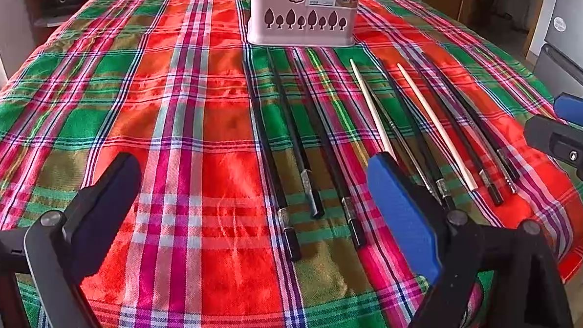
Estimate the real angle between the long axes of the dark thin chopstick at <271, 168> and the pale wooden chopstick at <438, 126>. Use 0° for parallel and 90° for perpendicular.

10°

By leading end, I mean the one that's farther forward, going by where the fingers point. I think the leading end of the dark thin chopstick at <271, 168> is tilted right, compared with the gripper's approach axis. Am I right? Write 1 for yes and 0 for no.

0

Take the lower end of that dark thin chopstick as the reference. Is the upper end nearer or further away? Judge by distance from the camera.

further away

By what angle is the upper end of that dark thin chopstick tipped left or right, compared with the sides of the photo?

left by 14°

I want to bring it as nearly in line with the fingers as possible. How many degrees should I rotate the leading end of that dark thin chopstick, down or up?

turn it down by 15°

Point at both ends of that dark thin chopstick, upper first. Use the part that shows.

<247, 73> and <295, 261>

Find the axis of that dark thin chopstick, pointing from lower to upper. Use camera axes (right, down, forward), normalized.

(-0.24, -0.74, 0.63)

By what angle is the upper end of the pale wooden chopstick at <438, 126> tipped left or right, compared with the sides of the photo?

left by 31°

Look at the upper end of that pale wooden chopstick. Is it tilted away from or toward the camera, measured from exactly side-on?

away from the camera

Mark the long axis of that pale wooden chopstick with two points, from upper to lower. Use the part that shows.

<397, 63> and <474, 191>

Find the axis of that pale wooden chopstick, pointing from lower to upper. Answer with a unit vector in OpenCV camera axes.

(-0.07, -0.76, 0.65)

